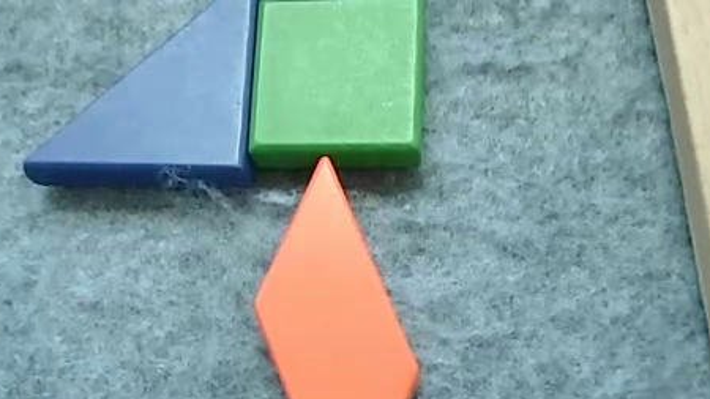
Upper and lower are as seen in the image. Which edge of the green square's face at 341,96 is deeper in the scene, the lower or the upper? Upper
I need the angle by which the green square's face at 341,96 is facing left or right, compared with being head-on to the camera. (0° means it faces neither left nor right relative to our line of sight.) 8 degrees left
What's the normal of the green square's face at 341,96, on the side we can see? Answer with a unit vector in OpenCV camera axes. (-0.11, -0.40, -0.91)
